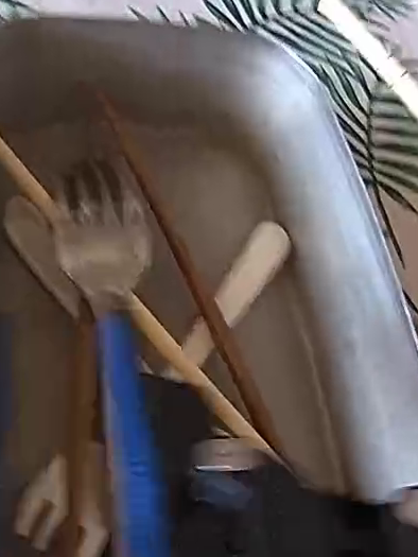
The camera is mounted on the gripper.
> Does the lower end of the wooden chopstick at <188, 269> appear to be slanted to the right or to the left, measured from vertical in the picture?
Right
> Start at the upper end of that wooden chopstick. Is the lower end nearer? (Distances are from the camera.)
Yes
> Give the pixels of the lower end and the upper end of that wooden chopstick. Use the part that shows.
<276, 450> and <96, 89>
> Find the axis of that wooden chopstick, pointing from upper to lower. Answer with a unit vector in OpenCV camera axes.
(0.44, 0.86, -0.27)
